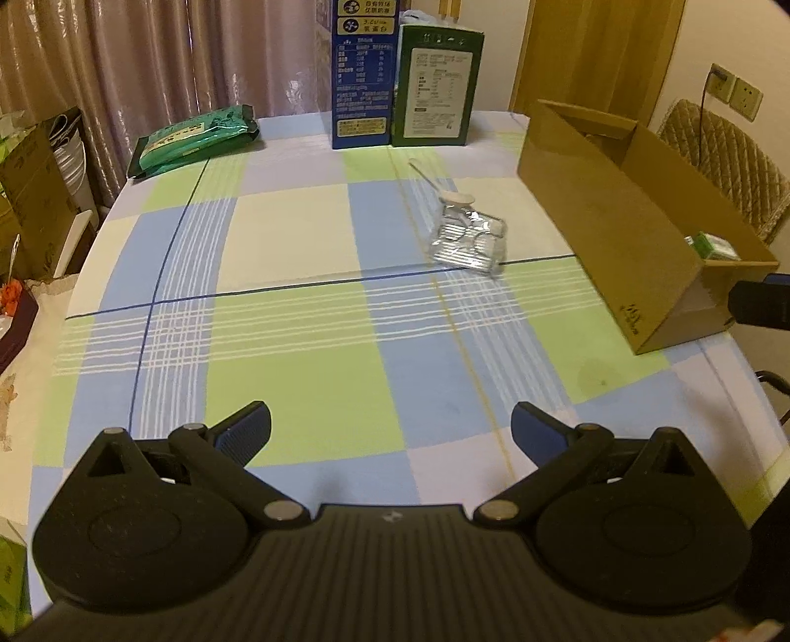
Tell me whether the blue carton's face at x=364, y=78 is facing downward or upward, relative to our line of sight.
Downward
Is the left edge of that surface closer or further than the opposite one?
Closer
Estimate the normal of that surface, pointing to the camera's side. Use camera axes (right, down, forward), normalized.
x=0.28, y=0.77, z=-0.57
